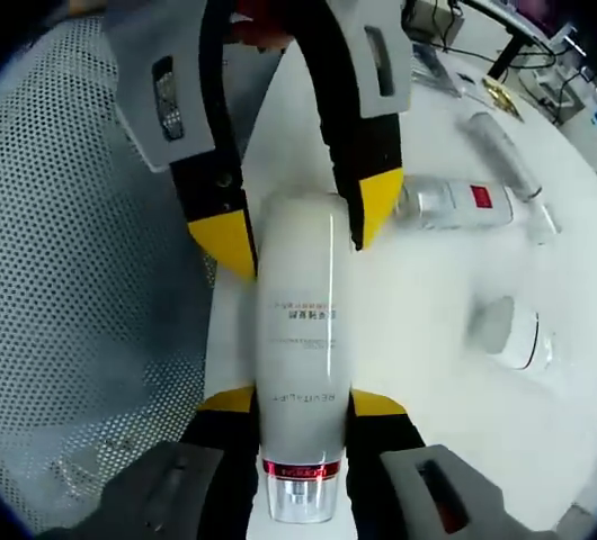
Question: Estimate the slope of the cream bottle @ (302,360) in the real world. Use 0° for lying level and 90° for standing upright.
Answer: 2°

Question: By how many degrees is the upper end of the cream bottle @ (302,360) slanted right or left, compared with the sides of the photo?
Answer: 1° right

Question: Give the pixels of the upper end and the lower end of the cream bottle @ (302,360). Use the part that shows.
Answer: (306,192) and (298,523)

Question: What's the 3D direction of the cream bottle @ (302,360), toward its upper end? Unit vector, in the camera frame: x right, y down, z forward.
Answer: (0.02, -0.98, 0.19)

